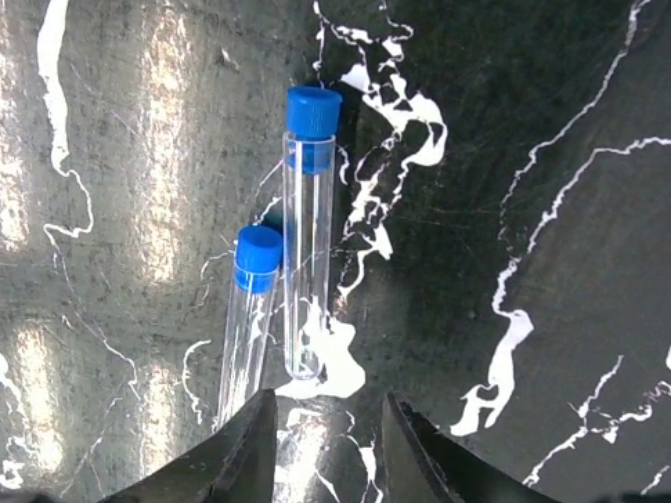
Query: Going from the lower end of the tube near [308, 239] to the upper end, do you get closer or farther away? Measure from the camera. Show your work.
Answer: Ends: upper [313, 88]; lower [303, 379]
Axis, lower to upper (right, down, forward): [0.06, -0.83, -0.55]
Result: Closer.
